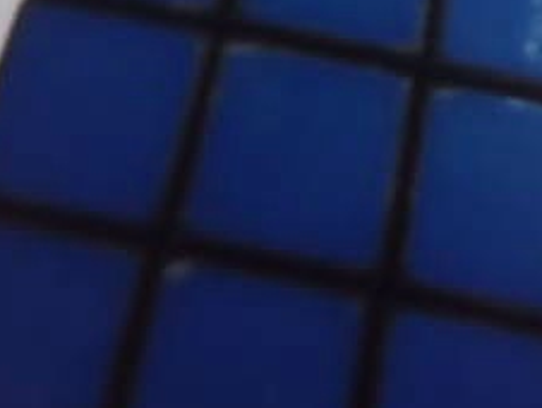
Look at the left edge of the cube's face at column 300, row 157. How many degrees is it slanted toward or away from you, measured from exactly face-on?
1° away

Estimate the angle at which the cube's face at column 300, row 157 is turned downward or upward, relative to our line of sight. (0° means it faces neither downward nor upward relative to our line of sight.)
9° up

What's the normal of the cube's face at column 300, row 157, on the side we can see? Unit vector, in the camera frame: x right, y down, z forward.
[-0.04, -0.11, -0.99]

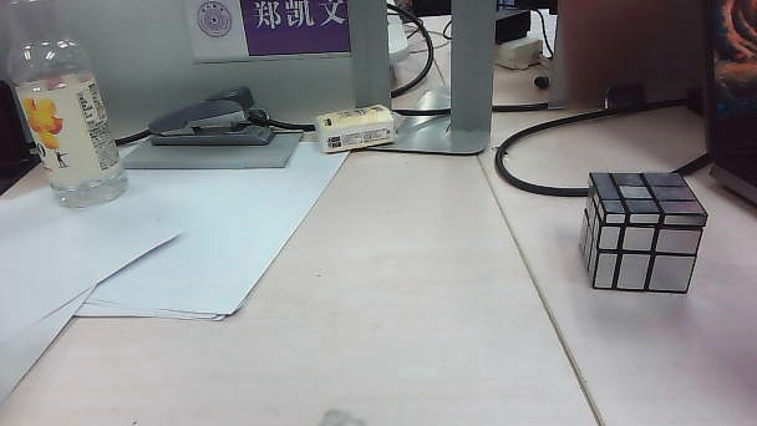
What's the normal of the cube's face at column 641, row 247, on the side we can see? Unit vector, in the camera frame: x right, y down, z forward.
[-0.14, 0.48, -0.87]

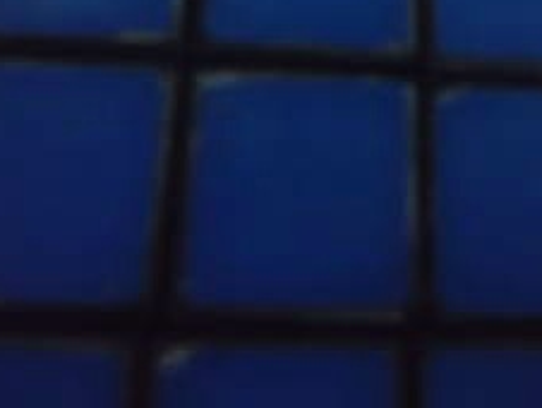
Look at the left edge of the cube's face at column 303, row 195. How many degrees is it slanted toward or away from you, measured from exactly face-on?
5° toward

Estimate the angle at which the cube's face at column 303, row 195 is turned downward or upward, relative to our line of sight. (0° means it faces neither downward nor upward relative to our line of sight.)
5° up

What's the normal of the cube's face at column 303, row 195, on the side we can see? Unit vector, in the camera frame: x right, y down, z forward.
[0.06, -0.08, -0.99]

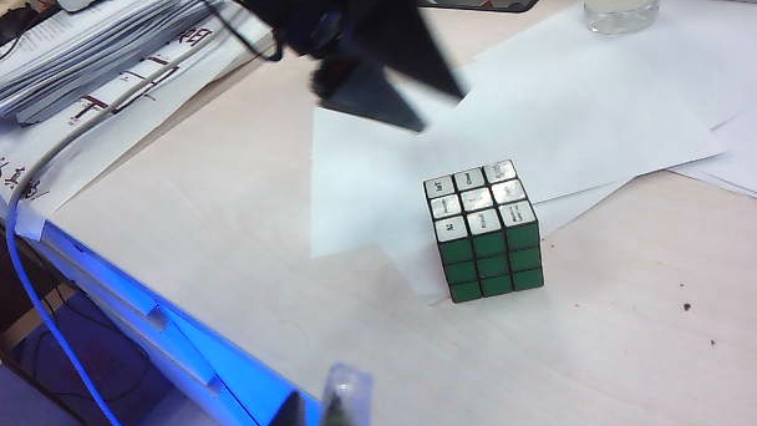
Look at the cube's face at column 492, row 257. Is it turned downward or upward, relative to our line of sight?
Down

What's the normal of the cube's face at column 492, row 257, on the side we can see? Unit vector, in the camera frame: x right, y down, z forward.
[0.04, 0.67, -0.74]

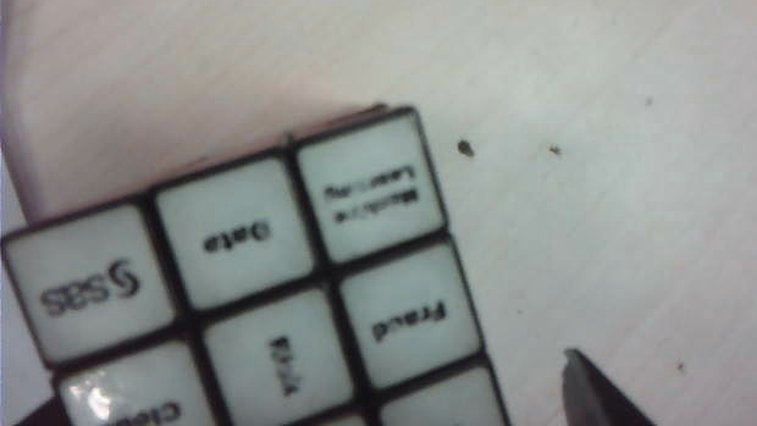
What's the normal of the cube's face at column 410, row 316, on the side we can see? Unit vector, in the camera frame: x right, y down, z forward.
[0.13, 0.20, -0.97]

